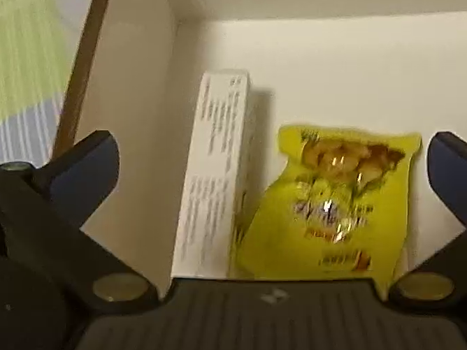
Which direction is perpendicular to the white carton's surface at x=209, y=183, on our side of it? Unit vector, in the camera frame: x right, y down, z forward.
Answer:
(-0.13, -0.34, -0.93)
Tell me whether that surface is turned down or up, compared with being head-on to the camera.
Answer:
Up.
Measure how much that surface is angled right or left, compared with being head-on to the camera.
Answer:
Left by 10 degrees.
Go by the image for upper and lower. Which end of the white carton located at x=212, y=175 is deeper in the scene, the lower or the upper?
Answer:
Upper.
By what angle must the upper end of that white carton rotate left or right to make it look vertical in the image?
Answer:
Turn it left by 7 degrees.
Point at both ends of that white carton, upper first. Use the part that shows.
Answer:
x=226, y=68 and x=199, y=280
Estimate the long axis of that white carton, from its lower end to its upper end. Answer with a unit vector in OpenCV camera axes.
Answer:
(0.11, -0.94, 0.33)
